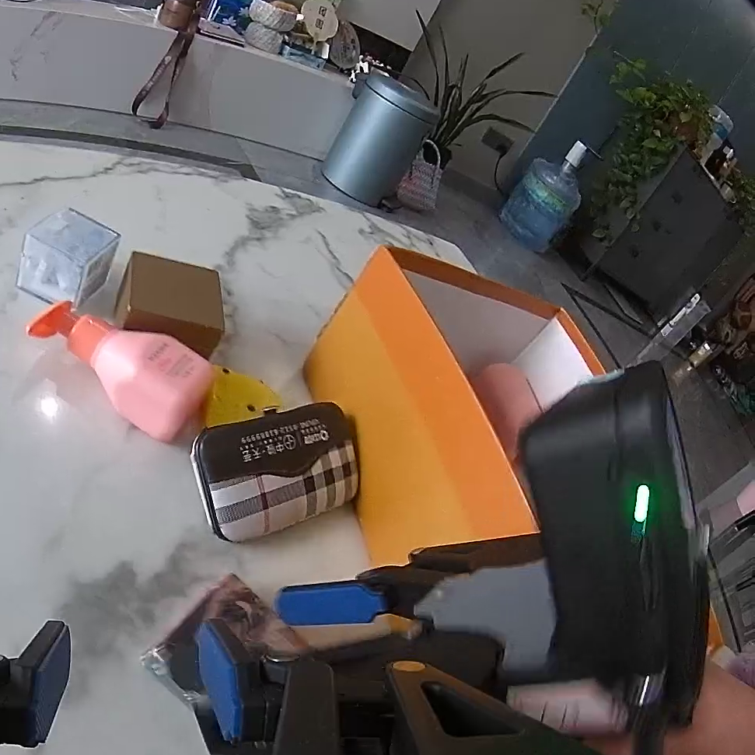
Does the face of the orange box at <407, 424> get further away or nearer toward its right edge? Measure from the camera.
Nearer

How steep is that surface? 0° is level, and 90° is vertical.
90°

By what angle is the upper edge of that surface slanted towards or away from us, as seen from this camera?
Away by 4°

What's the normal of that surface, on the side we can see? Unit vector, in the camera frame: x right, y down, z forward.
x=-0.76, y=-0.09, z=-0.65

